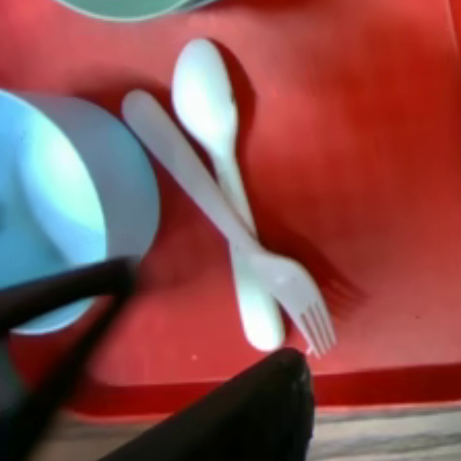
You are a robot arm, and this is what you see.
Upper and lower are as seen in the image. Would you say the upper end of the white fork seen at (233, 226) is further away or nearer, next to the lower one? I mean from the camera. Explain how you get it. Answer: Ends: upper (122, 97); lower (336, 344)
Axis, lower to upper (right, down, forward): [-0.61, -0.77, 0.19]
Result: Further away.
